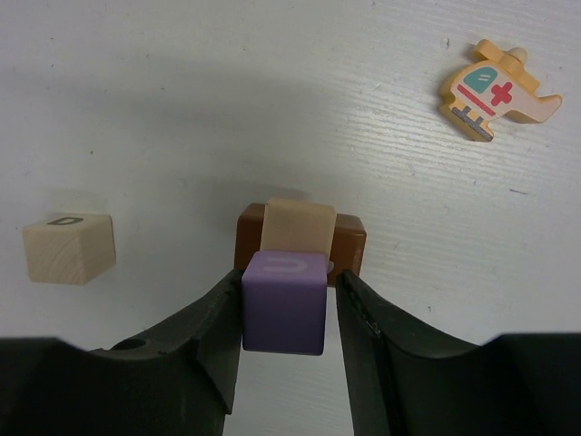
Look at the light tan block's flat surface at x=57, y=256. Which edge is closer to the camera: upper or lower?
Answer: upper
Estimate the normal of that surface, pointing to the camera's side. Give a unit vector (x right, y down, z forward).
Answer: (-0.04, 0.24, -0.97)
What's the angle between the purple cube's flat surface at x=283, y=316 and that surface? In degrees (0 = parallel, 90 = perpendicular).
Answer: 4°
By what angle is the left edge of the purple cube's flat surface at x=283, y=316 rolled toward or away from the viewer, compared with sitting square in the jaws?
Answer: away by 5°
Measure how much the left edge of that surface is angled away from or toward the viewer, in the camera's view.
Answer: away by 7°
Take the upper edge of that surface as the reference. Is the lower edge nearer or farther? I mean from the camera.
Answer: farther
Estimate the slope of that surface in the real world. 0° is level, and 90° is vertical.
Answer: 3°
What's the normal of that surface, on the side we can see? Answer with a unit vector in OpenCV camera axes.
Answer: (-0.10, 0.19, -0.98)
